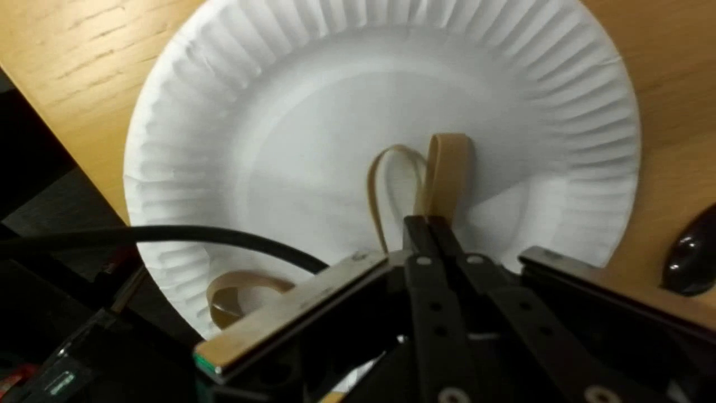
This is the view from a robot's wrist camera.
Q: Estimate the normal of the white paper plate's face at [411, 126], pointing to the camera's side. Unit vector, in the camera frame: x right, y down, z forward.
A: x=0.04, y=0.46, z=-0.89
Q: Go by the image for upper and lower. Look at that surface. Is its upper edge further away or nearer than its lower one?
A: Nearer.
